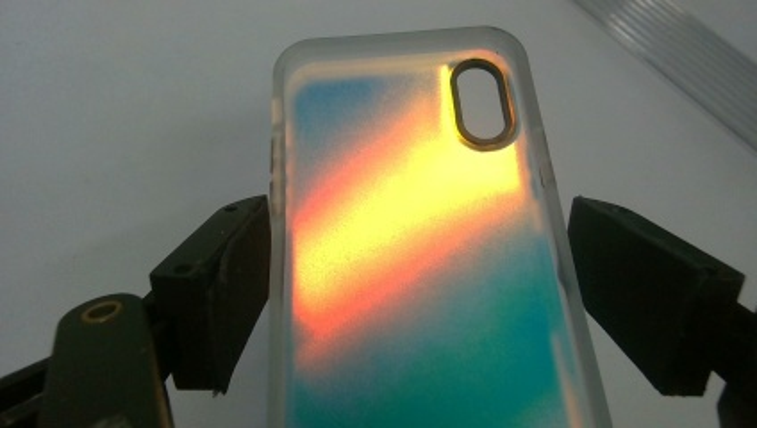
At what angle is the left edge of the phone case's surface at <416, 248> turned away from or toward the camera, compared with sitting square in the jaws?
away by 1 degree
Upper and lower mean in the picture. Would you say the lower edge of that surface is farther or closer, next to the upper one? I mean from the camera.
closer
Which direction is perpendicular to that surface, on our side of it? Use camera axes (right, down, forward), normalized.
(-0.02, -0.32, -0.95)
